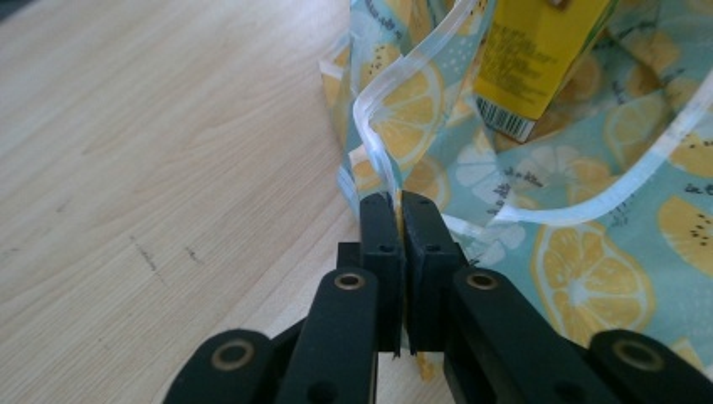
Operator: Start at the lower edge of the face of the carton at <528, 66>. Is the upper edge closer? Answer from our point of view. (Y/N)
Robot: Y
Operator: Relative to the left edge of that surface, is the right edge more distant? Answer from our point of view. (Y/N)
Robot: N
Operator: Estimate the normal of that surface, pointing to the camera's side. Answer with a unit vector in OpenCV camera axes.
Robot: x=-0.56, y=0.74, z=-0.36
